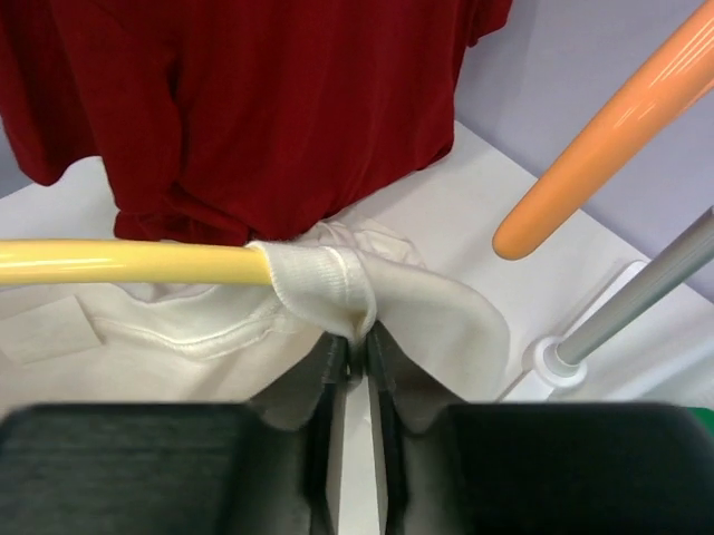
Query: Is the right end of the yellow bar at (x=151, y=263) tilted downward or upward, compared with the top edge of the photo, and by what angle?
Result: 1° down.
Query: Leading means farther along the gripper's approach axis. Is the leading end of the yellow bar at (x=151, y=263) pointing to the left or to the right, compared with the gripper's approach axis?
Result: Right.
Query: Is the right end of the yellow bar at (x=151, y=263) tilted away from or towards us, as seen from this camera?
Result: Away.
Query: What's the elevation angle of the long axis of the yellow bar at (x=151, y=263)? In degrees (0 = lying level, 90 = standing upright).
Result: 27°.
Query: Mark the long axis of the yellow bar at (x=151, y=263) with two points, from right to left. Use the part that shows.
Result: (x=270, y=266) and (x=0, y=260)
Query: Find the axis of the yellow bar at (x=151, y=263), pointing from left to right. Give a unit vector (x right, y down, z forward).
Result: x=0.81, y=0.02, z=0.59
